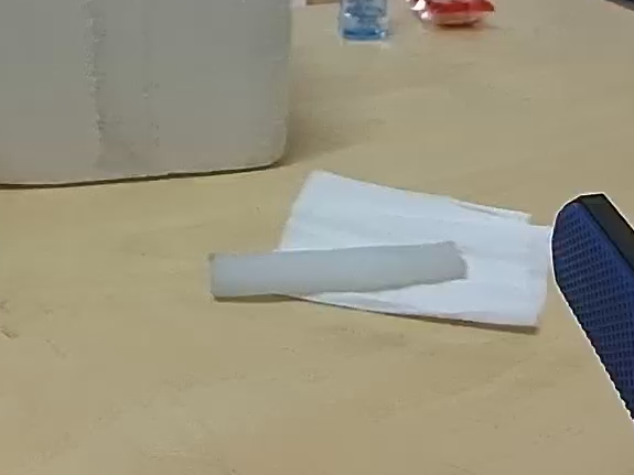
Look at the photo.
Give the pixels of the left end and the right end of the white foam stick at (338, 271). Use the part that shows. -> (210, 277) and (465, 259)
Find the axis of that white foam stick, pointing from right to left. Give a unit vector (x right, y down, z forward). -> (-0.99, 0.05, -0.14)
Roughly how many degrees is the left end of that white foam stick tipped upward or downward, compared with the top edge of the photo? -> downward by 4°
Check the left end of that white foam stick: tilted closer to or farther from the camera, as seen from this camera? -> closer to the camera
